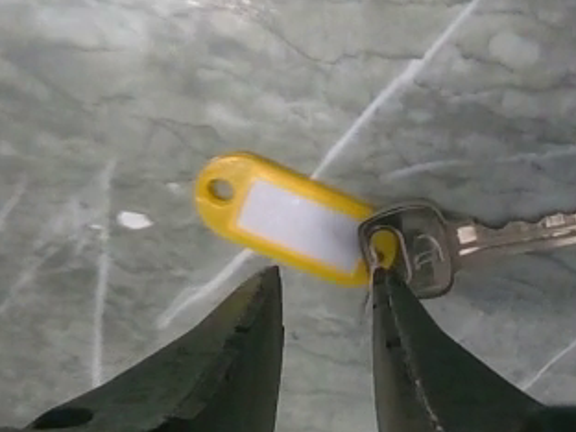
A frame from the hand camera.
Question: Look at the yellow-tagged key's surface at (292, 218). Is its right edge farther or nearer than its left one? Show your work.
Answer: Normal (right, down, forward): [-0.21, 0.47, -0.86]
Result: Nearer.

